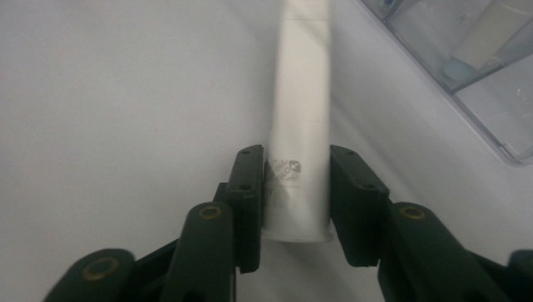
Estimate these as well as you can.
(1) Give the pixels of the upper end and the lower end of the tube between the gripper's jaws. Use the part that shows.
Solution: (305, 0) and (294, 242)
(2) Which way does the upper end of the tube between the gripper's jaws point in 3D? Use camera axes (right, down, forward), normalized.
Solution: (0.07, -0.98, 0.19)
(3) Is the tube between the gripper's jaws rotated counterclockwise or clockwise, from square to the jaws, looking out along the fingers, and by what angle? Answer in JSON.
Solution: {"direction": "CW", "degrees": 4}
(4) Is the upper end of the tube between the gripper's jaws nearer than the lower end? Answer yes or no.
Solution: no
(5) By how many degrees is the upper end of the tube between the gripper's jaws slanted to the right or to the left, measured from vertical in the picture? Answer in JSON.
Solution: {"direction": "right", "degrees": 3}
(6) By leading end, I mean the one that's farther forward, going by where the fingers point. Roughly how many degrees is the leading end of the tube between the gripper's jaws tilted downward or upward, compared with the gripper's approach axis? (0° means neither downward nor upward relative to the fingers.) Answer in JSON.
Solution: {"direction": "up", "degrees": 61}
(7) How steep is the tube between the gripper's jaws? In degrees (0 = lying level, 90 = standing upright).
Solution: 4 degrees
